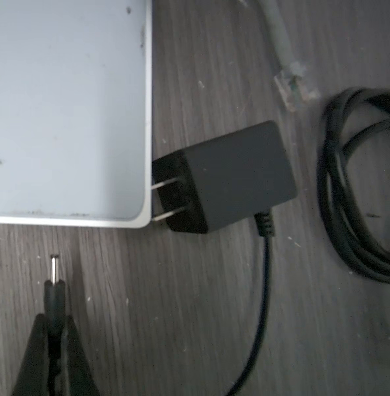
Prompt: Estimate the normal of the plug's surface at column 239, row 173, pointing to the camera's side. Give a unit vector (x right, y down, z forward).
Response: x=0.63, y=-0.08, z=-0.77

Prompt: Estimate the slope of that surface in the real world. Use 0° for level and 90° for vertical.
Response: 1 degree

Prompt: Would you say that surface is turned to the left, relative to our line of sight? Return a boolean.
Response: False

